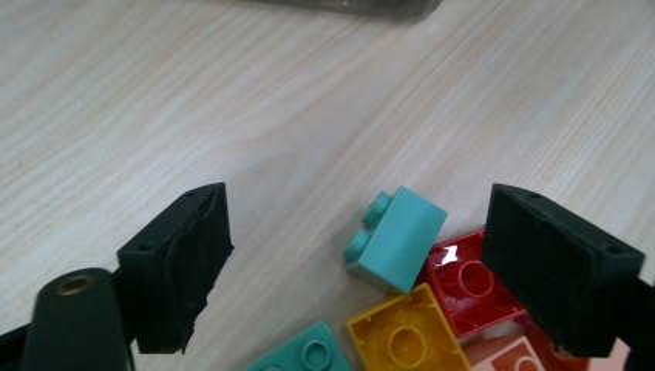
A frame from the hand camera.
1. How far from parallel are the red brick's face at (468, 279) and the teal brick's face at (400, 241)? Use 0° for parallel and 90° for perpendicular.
5 degrees
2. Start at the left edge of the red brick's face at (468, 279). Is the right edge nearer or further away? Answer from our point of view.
further away
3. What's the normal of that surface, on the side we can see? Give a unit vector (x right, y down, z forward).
(0.12, -0.23, -0.97)
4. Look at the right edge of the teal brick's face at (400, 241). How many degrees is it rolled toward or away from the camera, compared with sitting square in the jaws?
4 degrees away
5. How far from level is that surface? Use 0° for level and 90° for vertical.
0 degrees
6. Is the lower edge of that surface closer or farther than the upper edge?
closer
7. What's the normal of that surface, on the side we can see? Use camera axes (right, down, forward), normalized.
(0.07, -0.30, -0.95)
